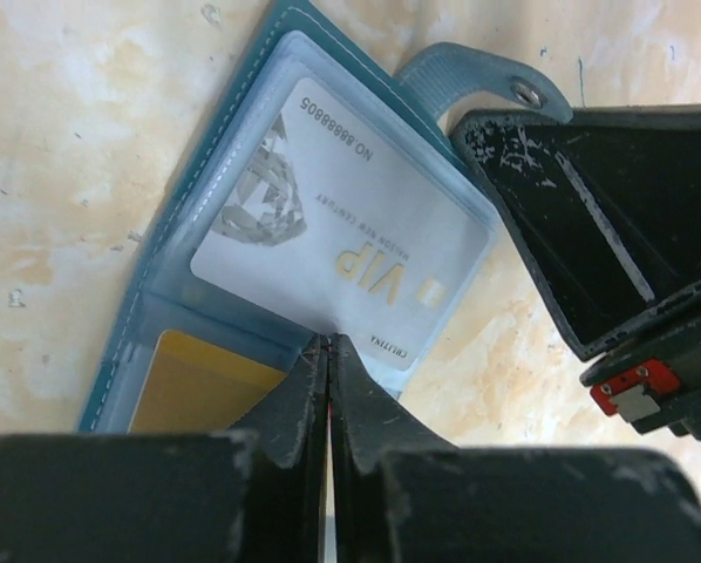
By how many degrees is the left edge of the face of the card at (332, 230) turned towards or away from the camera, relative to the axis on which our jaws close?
28 degrees towards the camera
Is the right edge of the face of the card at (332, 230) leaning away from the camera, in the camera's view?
yes
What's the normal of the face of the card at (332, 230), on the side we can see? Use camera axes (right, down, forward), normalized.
(0.51, 0.30, -0.81)
